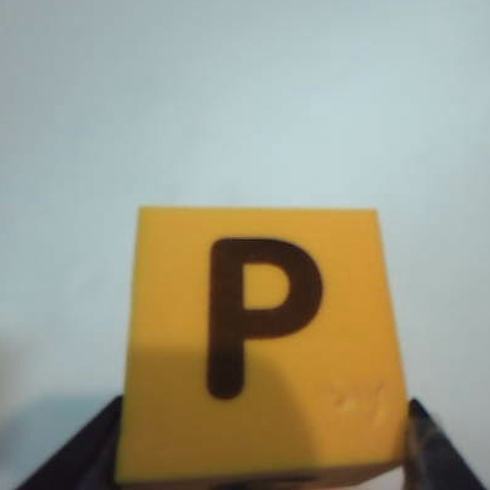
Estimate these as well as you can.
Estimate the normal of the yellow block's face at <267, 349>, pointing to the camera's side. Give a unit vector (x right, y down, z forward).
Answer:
[0.06, -0.34, -0.94]
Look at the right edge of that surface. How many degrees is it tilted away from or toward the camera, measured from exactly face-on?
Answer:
5 deg away
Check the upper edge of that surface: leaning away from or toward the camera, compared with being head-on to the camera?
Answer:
away
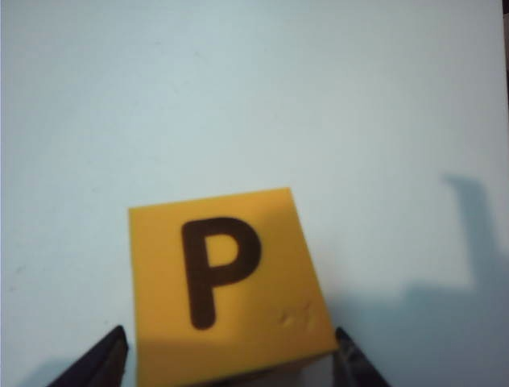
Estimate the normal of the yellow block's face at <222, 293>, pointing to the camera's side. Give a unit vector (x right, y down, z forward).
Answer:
[0.09, -0.51, -0.85]
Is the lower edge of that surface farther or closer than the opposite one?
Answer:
closer
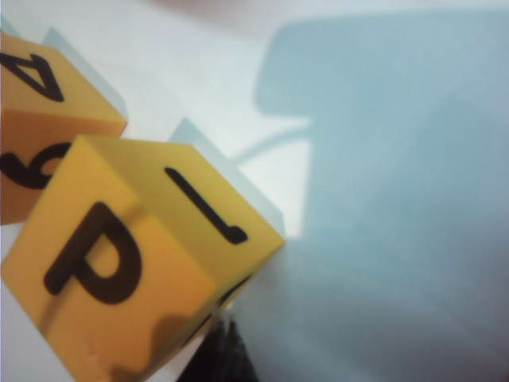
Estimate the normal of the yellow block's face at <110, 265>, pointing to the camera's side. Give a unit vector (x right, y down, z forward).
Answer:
[-0.37, 0.06, -0.93]
